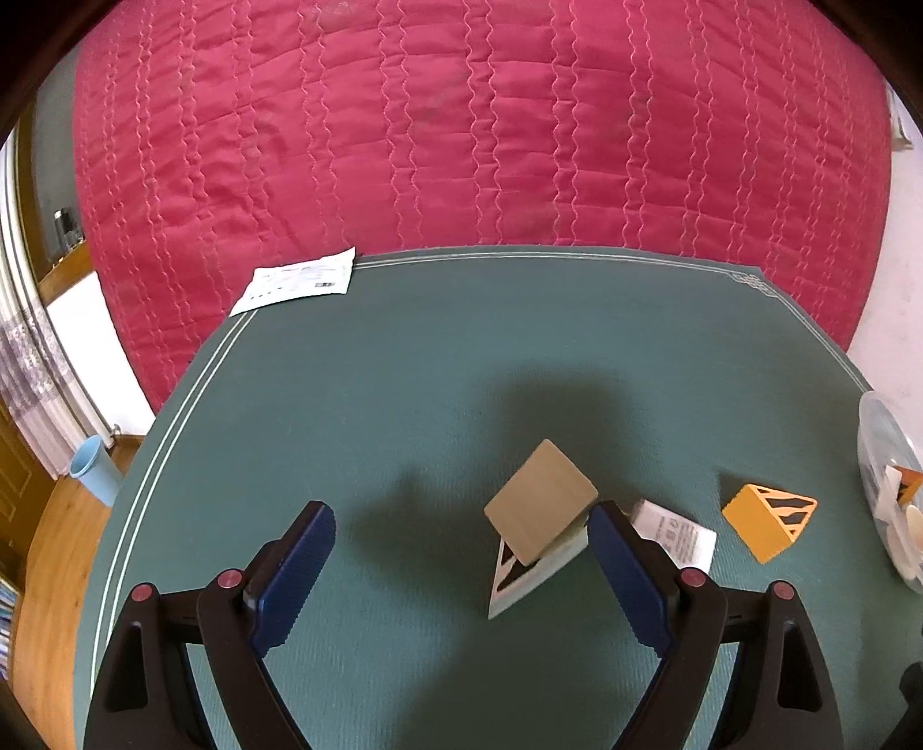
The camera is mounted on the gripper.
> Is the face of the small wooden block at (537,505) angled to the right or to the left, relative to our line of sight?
to the left
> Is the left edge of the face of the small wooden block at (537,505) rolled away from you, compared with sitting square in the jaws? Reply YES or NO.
YES
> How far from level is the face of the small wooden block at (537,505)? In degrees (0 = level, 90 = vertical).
44 deg
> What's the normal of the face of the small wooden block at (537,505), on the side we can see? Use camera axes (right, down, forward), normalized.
x=-0.63, y=-0.29, z=-0.72
